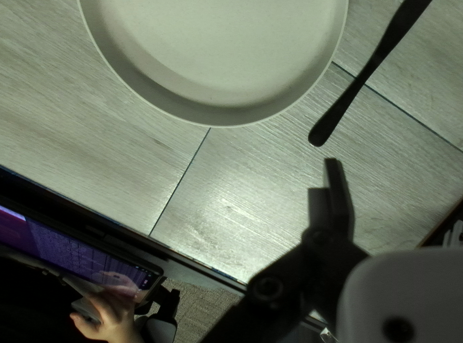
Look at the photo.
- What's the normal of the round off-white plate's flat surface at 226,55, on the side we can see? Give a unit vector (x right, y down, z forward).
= [-0.16, 0.39, -0.91]
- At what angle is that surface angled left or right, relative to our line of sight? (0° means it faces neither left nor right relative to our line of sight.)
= left by 10 deg
